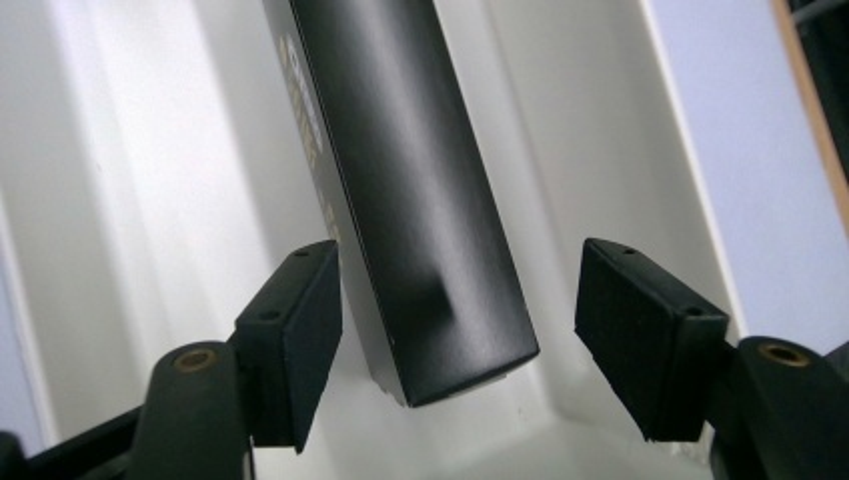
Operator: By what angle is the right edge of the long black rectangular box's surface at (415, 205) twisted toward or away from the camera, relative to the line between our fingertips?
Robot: Away by 18°.
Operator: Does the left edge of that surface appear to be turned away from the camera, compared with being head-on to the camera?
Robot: Nope.
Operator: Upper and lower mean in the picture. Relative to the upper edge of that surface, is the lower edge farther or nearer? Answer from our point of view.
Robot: Nearer.
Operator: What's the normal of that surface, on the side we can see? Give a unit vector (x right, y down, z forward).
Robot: (0.31, -0.12, -0.94)
